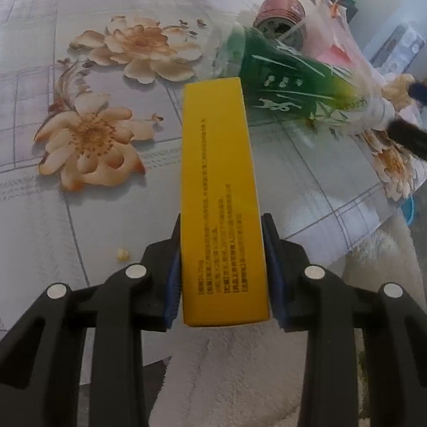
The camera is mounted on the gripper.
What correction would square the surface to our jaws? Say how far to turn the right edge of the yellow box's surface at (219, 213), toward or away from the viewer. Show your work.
Normal (right, down, forward): [-0.09, -0.31, -0.95]
Line between the fingertips: [1.00, 0.01, -0.01]
Result: turn it away from the viewer by 5°
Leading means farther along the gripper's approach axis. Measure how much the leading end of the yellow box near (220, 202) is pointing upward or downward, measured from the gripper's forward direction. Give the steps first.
Ends: upper (211, 79); lower (228, 325)
Axis, lower to upper (right, down, forward): [-0.05, -0.95, 0.31]
Fingers: [0.01, -0.45, 0.89]
Result: up by 45°
